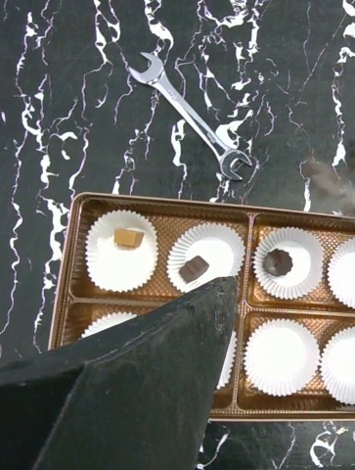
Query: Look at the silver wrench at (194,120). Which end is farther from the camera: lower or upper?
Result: Upper.
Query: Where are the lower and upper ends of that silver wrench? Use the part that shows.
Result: (245,175) and (136,56)
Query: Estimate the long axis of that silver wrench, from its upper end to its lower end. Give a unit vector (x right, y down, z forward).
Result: (0.64, 0.74, -0.22)
